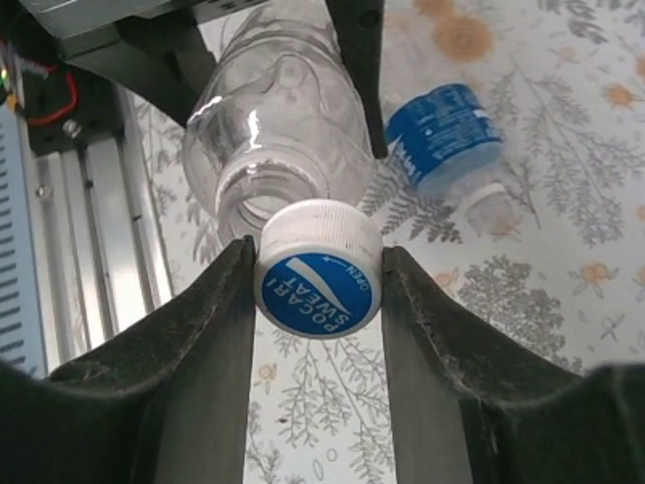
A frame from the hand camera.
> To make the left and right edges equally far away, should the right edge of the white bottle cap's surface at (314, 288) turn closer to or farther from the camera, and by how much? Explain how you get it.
Normal (right, down, forward): x=-0.08, y=0.57, z=-0.82
Result: turn it 6° farther from the camera
